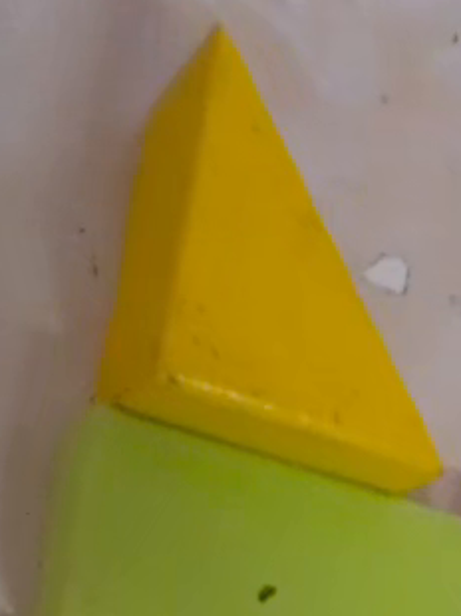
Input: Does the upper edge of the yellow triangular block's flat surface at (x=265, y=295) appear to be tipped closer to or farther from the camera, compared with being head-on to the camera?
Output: Farther from the camera.
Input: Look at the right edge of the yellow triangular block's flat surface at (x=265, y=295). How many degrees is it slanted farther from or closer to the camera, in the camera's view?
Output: 24 degrees farther from the camera.
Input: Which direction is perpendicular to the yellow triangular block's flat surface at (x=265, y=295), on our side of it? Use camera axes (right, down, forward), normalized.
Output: [0.36, -0.28, -0.89]
